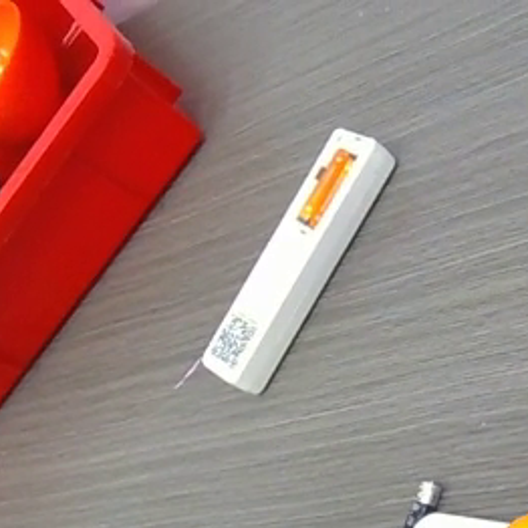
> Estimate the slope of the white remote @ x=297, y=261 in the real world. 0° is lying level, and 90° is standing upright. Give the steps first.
Ends: upper x=370, y=138; lower x=227, y=382
Axis, lower to upper (right, down, forward): [0.51, -0.86, 0.05]
Up: [-0.70, -0.44, -0.56]
Result: 1 degree.
